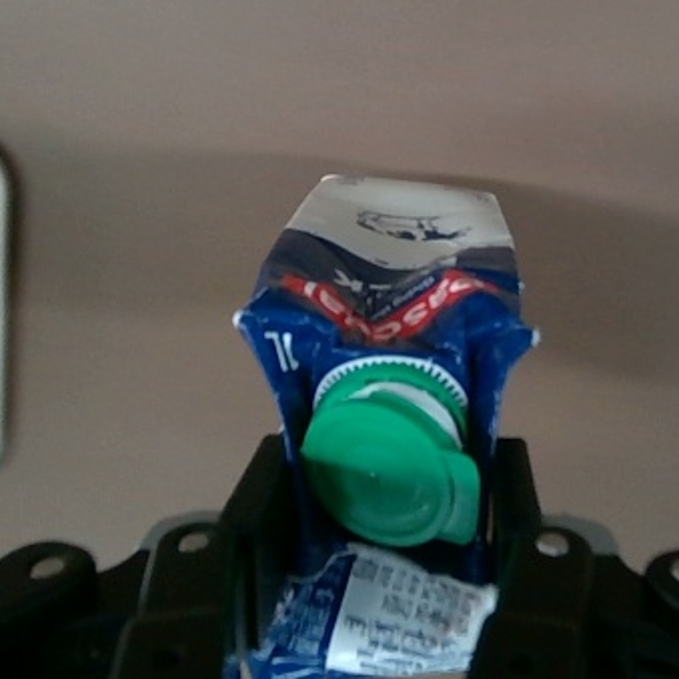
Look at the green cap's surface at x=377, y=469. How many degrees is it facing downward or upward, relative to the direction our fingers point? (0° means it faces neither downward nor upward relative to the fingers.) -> 6° downward
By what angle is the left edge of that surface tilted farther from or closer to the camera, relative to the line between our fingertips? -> 13° farther from the camera
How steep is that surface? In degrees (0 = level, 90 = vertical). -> 11°
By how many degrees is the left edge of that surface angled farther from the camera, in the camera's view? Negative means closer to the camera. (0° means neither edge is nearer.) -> 21
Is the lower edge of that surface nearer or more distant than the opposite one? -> more distant
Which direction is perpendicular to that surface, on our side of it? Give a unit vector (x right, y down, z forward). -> (-0.35, 0.38, -0.86)
